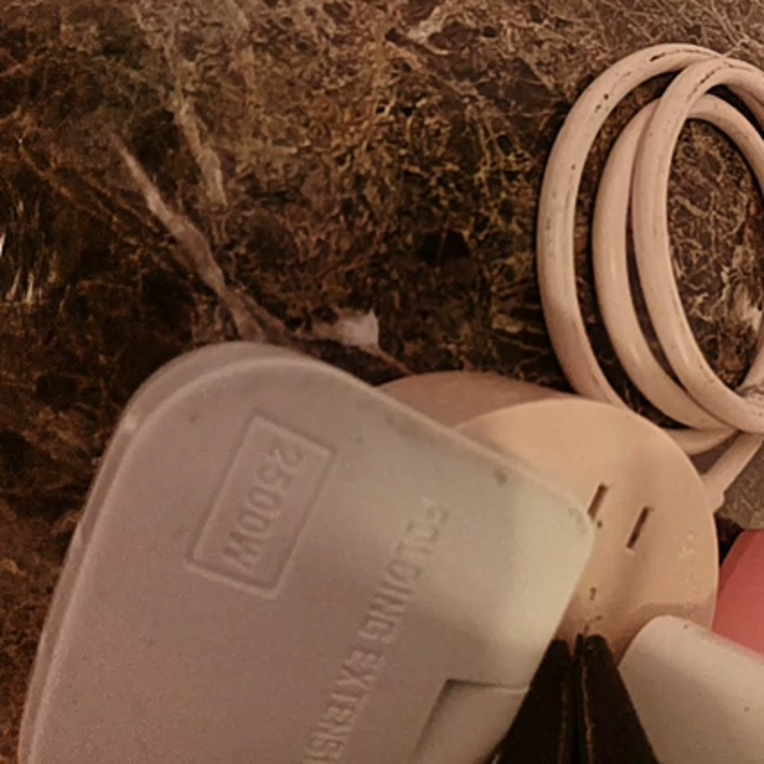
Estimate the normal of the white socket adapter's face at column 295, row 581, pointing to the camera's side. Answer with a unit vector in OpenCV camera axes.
[0.37, 0.19, -0.91]

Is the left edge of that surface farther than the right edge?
No

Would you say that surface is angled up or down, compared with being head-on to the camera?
Down

